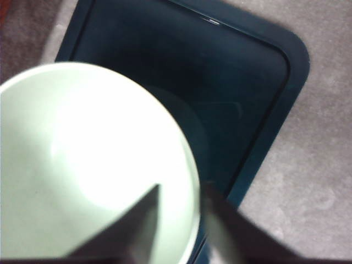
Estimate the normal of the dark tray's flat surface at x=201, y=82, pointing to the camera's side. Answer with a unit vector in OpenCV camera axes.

x=-0.16, y=0.08, z=-0.98

